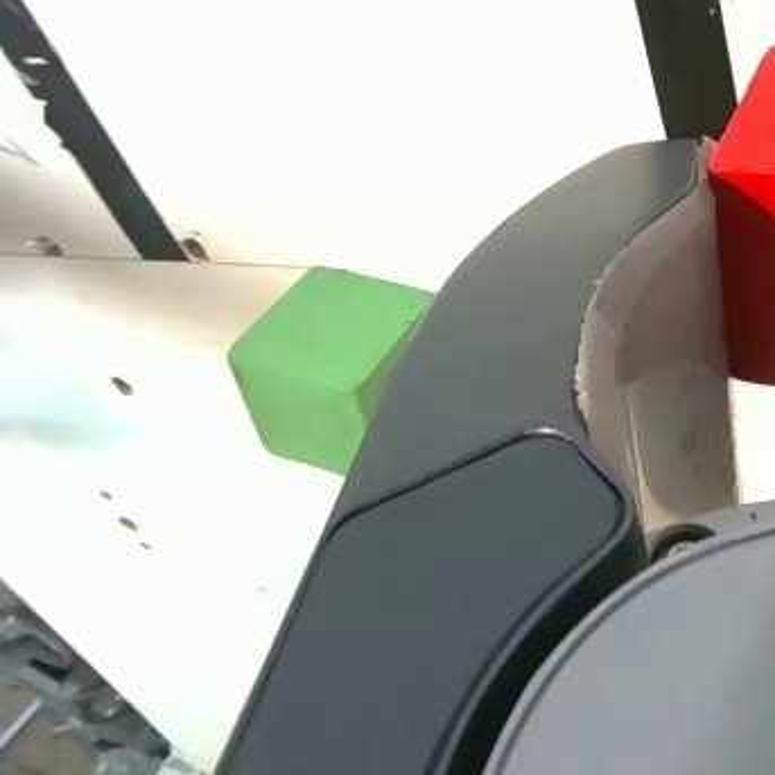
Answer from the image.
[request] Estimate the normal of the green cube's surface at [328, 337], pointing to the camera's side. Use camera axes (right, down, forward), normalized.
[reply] [-0.24, -0.64, -0.73]
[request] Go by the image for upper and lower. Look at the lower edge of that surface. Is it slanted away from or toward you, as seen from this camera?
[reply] Toward.
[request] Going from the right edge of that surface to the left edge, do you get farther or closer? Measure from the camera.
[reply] Farther.
